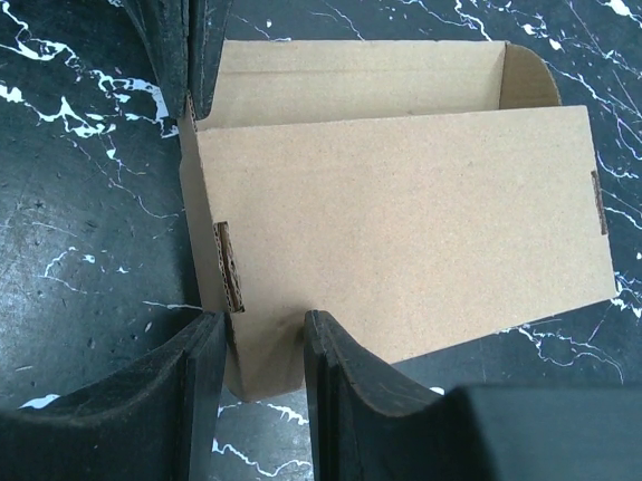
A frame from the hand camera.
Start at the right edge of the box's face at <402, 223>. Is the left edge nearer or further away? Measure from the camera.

Nearer

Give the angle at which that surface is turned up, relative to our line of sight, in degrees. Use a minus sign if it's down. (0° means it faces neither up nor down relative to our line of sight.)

8

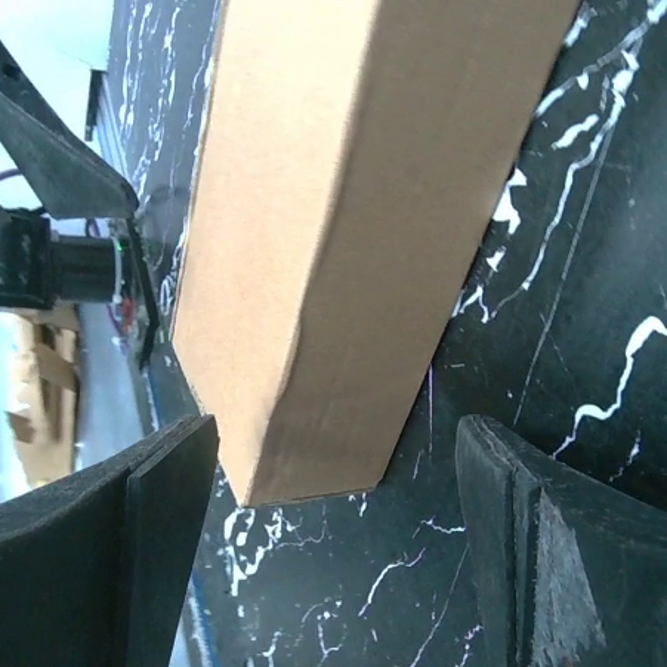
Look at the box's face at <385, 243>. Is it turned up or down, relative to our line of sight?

Down

